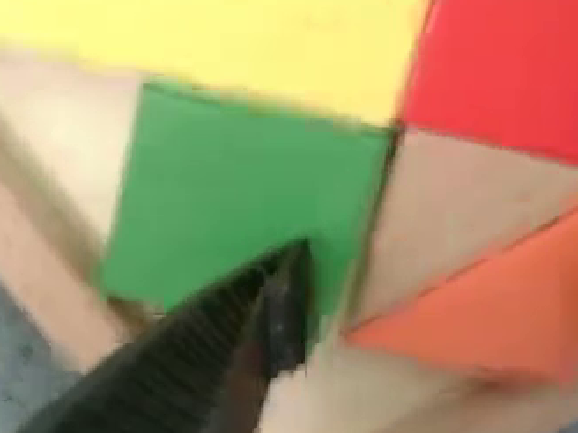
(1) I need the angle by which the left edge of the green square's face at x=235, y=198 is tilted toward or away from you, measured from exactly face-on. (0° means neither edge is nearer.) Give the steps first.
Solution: Normal (right, down, forward): x=-0.01, y=0.39, z=-0.92
Result: Away from me by 4 degrees.
